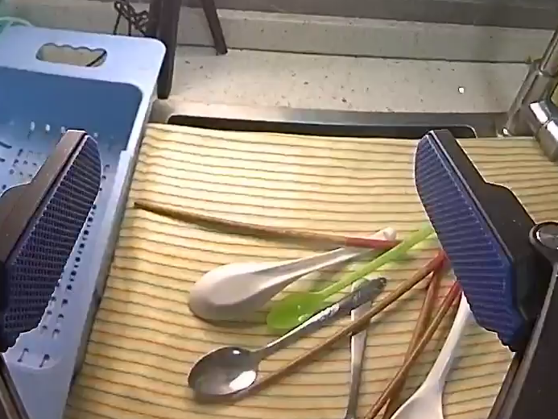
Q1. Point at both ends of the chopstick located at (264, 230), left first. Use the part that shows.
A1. (132, 205) and (397, 245)

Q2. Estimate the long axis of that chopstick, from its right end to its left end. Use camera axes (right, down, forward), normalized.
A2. x=-0.99, y=-0.15, z=0.03

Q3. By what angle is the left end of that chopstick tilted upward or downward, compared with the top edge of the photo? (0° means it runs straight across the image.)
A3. 9° up

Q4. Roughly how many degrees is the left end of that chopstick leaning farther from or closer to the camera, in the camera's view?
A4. 3° farther

